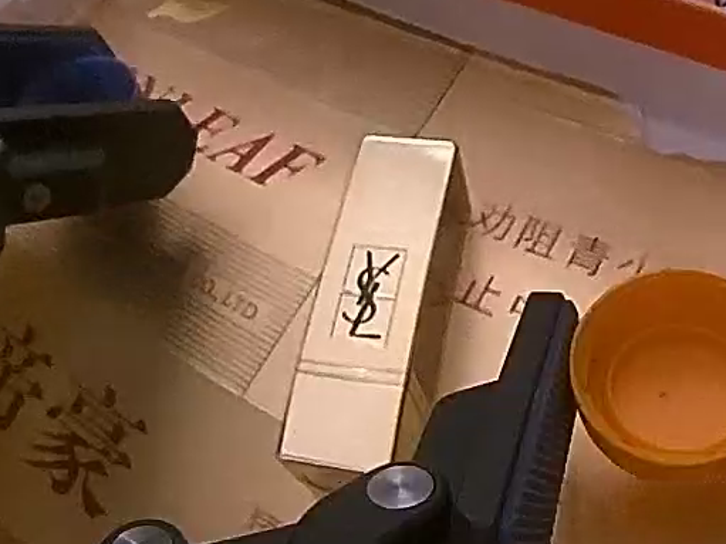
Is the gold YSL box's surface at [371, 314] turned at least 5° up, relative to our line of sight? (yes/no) Yes
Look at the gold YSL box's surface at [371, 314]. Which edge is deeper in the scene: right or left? The left edge
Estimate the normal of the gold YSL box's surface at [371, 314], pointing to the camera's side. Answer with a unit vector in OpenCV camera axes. x=-0.24, y=-0.48, z=-0.84
